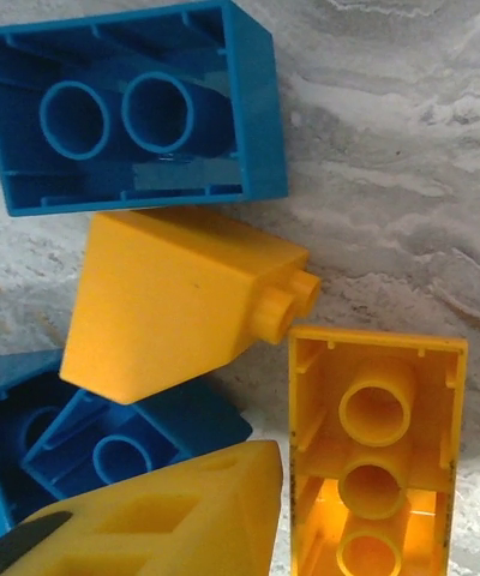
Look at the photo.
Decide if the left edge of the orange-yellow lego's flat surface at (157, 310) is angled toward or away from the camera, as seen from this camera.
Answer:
Away
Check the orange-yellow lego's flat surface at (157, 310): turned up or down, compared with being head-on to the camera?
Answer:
Down
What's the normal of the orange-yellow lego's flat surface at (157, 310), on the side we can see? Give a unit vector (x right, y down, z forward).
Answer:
(-0.40, 0.21, -0.89)
